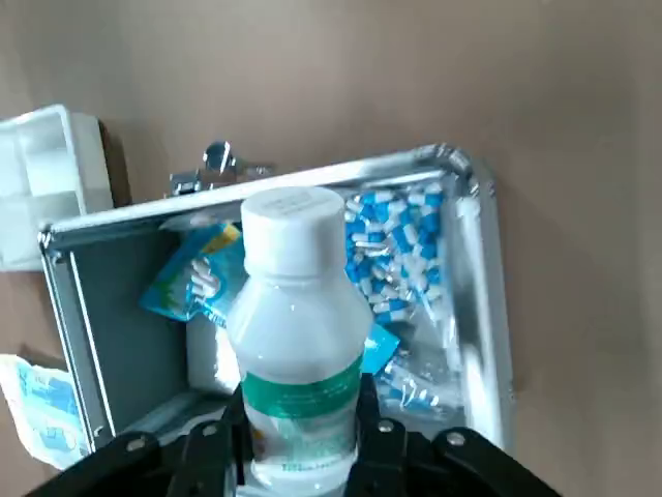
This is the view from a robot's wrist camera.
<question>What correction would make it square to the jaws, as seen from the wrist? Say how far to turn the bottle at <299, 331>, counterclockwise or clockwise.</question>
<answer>0 degrees</answer>
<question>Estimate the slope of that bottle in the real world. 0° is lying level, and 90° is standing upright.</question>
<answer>5 degrees</answer>
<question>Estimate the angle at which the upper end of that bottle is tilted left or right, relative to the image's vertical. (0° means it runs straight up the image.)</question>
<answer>left by 2 degrees</answer>
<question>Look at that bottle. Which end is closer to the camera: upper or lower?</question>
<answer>the upper end</answer>
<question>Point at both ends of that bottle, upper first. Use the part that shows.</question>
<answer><295, 187> and <304, 496></answer>
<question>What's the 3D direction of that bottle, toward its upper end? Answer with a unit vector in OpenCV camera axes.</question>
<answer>x=0.00, y=-0.97, z=-0.26</answer>
